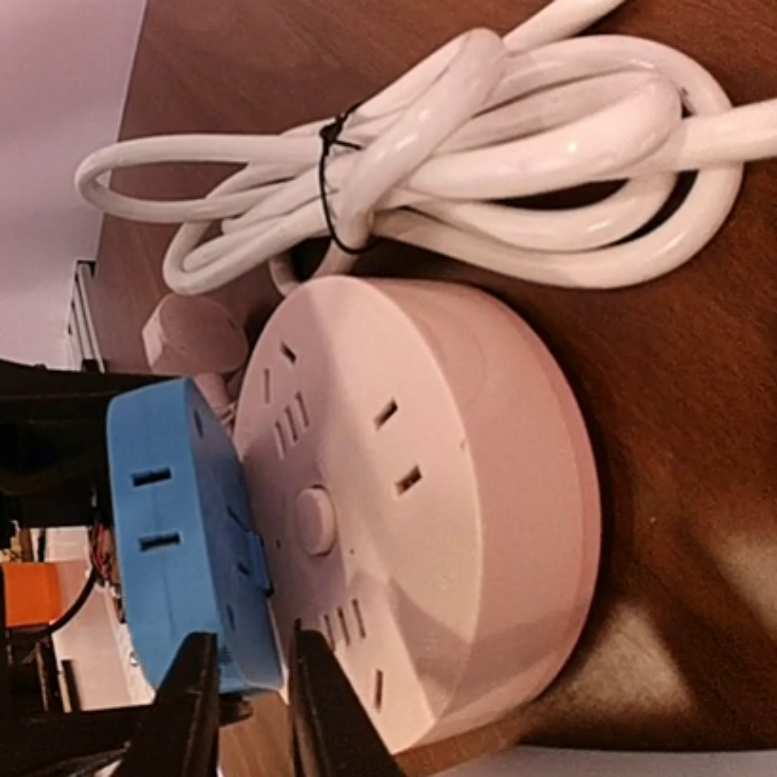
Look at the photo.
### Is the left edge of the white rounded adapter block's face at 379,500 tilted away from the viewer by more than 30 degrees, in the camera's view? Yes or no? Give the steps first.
Normal (right, down, forward): [-0.79, 0.01, -0.61]
Result: yes

